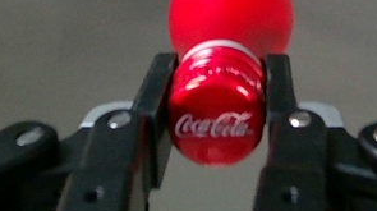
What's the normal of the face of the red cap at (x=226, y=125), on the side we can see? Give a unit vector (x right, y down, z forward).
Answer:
(-0.11, 0.49, -0.87)
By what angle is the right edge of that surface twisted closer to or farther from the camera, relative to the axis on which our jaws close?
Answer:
0 degrees.
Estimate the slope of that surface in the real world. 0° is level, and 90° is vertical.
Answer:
1 degree.
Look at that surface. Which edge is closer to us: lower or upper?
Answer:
The upper edge.
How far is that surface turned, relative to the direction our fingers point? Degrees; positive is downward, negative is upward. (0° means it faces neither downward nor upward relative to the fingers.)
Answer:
1
